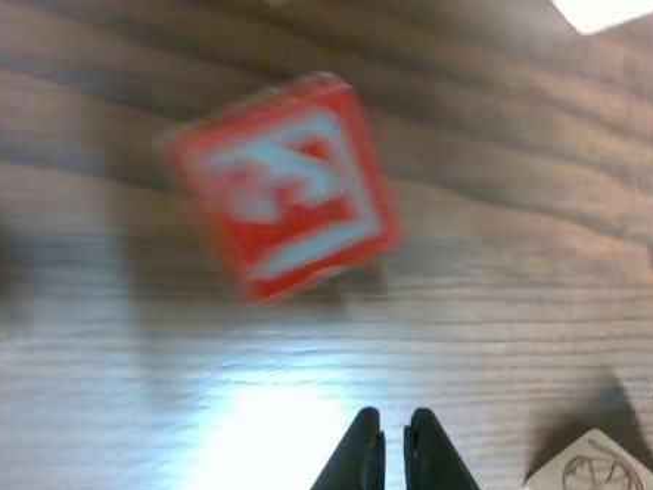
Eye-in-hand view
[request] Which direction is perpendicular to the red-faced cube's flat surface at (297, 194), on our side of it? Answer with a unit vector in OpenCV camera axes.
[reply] [0.14, 0.18, -0.97]
